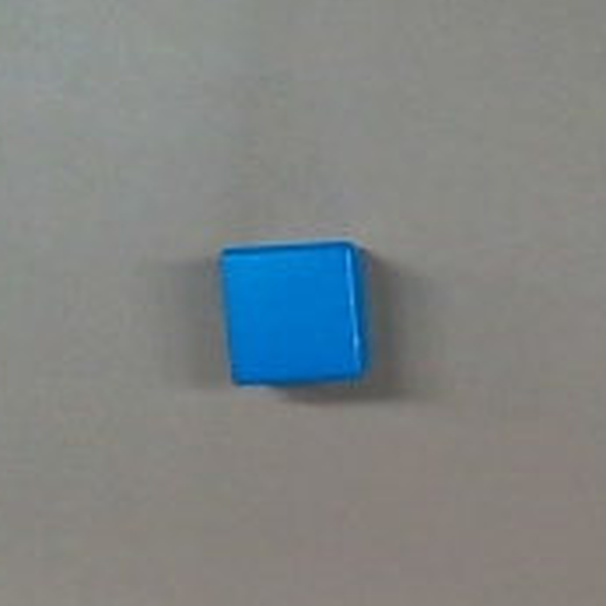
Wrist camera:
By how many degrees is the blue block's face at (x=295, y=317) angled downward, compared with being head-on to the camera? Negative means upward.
6

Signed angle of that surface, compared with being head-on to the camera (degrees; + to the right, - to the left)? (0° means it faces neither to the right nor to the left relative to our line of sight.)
-12

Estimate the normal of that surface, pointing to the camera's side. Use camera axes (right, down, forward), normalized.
(-0.20, 0.09, -0.97)

